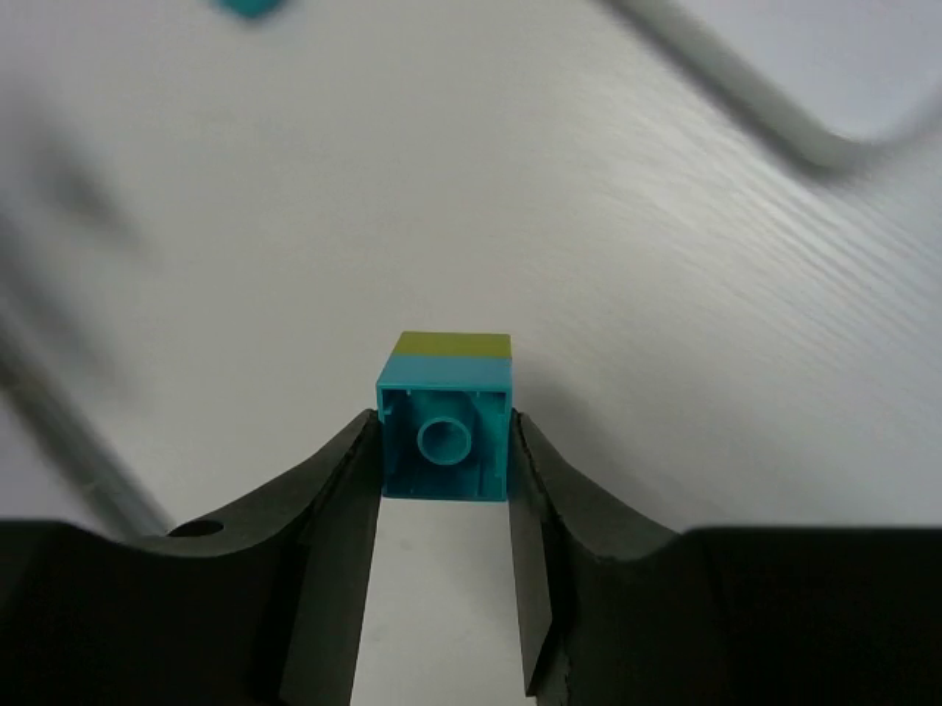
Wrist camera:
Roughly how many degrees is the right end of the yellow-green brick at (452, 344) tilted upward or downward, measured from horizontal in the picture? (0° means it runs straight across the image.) 2° down.
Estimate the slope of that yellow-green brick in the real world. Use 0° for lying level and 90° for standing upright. 24°.
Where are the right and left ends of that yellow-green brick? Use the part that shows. (511, 346) and (393, 342)
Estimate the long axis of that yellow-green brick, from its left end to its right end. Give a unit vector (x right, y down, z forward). x=1.00, y=0.03, z=0.02
